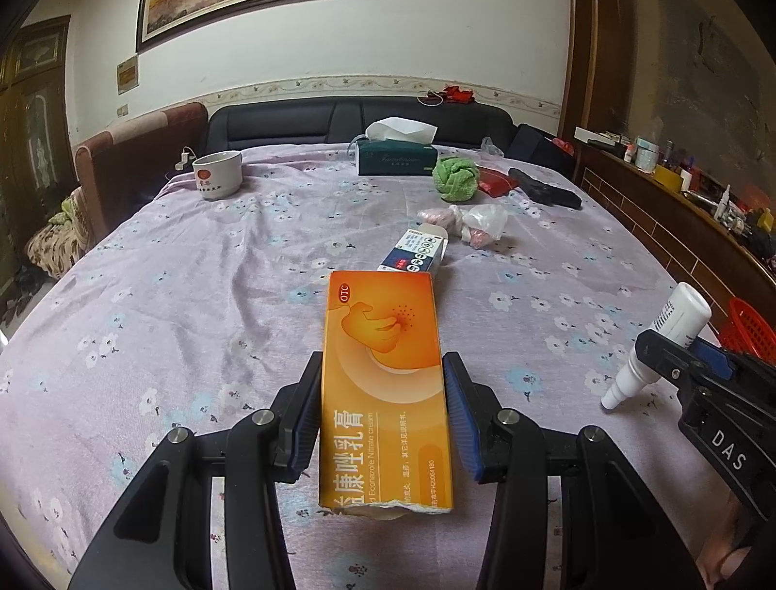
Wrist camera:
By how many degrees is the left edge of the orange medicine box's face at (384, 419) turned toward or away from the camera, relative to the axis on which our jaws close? 4° toward.
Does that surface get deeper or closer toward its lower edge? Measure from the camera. Closer.
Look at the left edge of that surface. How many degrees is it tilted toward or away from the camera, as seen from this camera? 4° toward.
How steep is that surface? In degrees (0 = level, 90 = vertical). 11°.
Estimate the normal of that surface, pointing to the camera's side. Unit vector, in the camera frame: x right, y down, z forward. (0.08, -0.62, -0.78)
